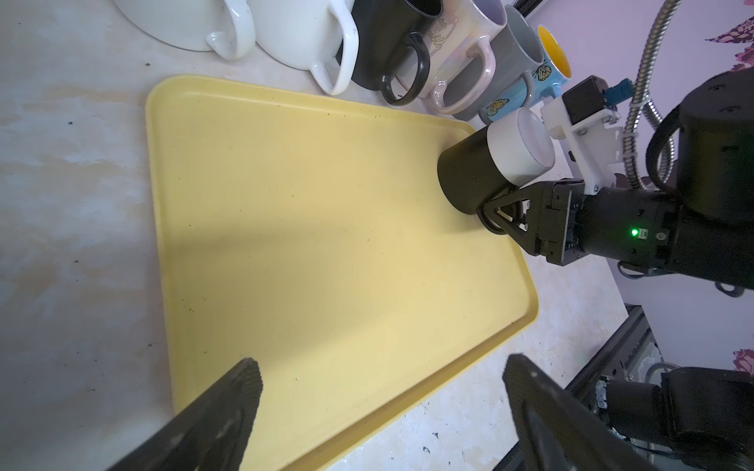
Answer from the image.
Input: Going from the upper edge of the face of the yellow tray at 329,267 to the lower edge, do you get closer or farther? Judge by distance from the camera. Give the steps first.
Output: Normal (right, down, forward): x=0.51, y=-0.27, z=-0.82
Result: closer
